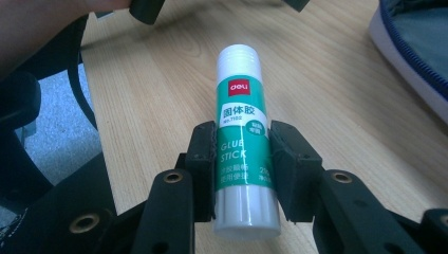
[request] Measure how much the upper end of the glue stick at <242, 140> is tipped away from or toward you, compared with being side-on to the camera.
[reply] 38° away
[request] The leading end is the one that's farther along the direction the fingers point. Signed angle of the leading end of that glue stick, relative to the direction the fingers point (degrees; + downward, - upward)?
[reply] -37
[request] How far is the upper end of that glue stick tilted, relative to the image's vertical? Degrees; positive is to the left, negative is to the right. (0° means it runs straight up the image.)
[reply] 3
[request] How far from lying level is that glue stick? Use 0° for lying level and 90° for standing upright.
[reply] 1°
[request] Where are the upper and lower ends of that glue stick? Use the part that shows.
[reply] <236, 44> and <247, 239>
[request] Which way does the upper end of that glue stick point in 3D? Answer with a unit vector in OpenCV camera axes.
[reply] (0.00, -0.82, 0.57)
